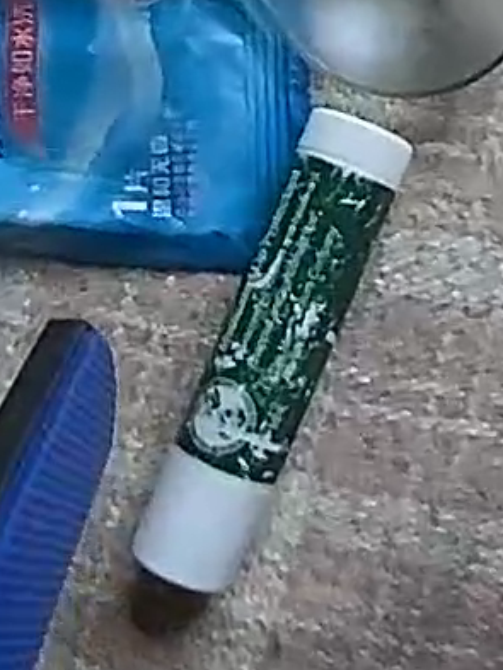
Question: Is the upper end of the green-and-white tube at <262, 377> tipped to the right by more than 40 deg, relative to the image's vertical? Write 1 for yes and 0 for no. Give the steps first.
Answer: Ends: upper <370, 121>; lower <153, 629>
Result: 0

